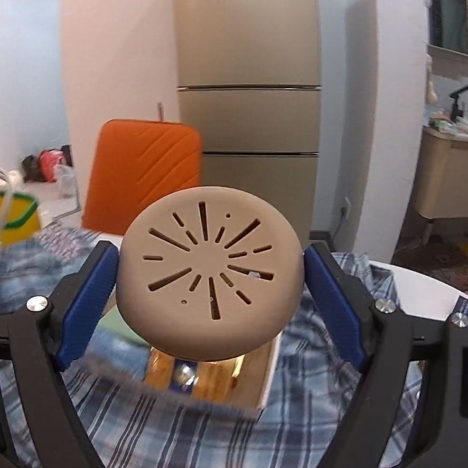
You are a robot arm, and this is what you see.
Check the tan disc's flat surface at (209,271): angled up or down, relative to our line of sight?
up
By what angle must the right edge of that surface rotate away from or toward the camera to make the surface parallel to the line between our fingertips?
turn it 2° away from the camera
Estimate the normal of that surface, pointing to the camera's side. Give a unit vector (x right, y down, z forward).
[0.04, -0.48, -0.87]
